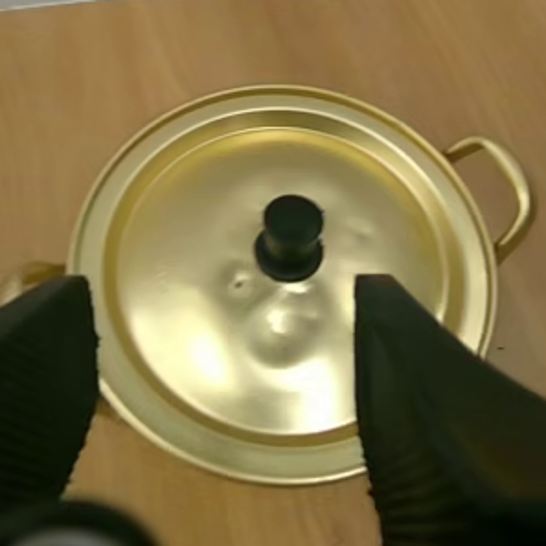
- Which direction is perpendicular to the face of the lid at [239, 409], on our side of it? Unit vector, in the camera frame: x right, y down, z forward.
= (0.09, -0.41, -0.91)
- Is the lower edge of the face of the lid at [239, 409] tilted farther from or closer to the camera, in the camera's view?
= Closer
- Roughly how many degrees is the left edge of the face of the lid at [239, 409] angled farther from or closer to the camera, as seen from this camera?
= Closer by 3°
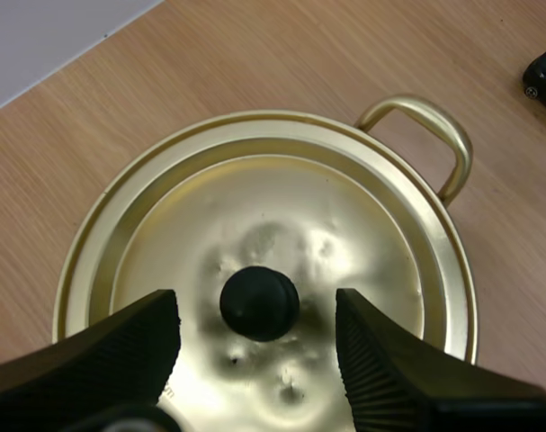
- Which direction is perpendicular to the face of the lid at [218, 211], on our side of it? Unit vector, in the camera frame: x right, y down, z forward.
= (-0.09, -0.28, -0.96)
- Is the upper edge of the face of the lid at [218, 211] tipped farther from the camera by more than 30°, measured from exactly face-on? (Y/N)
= N
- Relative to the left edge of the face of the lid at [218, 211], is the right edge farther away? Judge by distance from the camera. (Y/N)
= N
